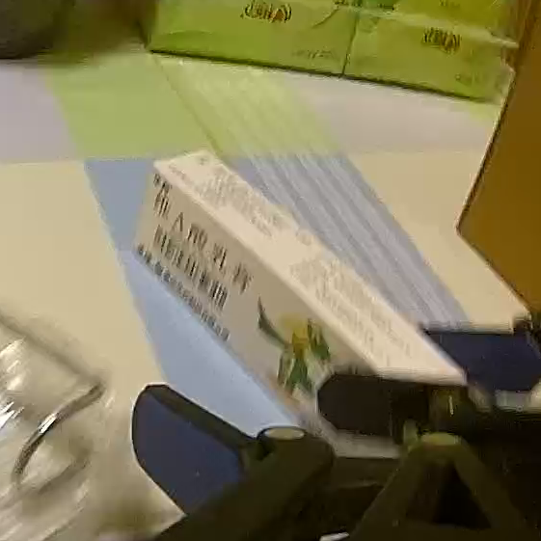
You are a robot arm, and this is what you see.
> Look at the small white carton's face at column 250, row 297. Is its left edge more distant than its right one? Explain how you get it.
Normal (right, down, forward): (-0.65, 0.27, -0.71)
Result: Yes
